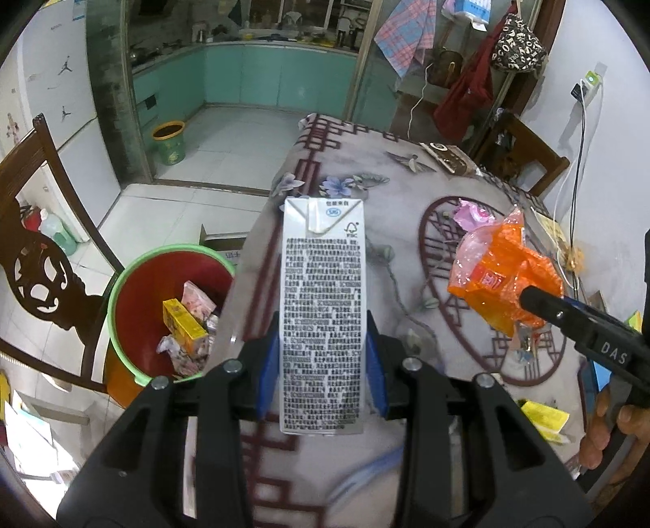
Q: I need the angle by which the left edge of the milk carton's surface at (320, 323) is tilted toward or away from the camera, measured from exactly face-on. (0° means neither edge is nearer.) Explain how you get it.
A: Normal (right, down, forward): [0.05, -0.20, -0.98]
Result: toward by 2°
